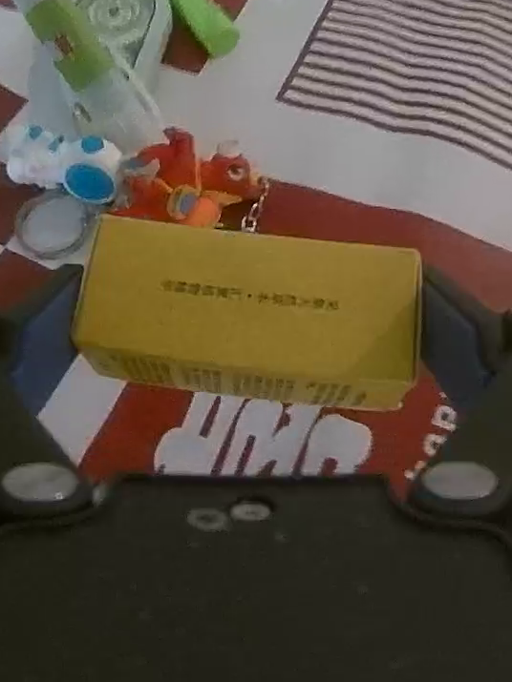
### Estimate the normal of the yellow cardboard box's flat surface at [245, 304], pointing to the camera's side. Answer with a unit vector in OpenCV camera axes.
[0.00, -0.29, -0.96]

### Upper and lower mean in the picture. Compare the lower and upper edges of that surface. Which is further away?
the upper edge

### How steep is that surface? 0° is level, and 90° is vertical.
5 deg

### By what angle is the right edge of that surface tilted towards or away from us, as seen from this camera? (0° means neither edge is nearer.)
1 deg towards us

